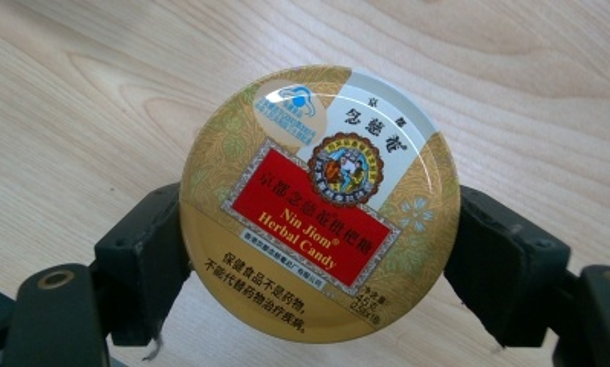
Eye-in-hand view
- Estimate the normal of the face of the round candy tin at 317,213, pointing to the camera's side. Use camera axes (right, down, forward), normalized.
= x=0.04, y=0.11, z=-0.99
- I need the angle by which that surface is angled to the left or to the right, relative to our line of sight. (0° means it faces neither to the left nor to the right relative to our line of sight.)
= right by 4°
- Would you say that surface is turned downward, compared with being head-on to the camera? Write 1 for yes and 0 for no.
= 1
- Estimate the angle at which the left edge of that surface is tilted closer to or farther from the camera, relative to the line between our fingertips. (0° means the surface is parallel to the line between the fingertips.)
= farther by 2°
